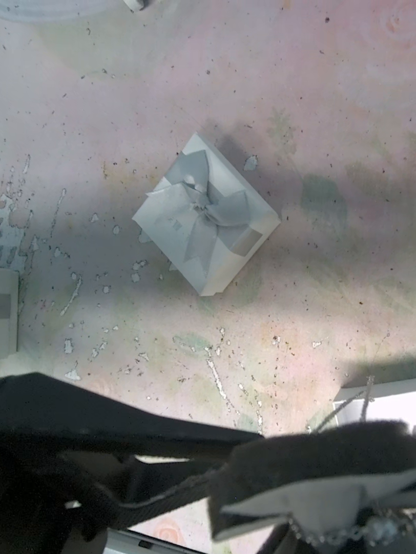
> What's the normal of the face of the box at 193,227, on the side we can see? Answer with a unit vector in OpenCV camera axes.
[-0.53, 0.03, -0.85]
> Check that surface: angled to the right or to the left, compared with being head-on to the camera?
To the left
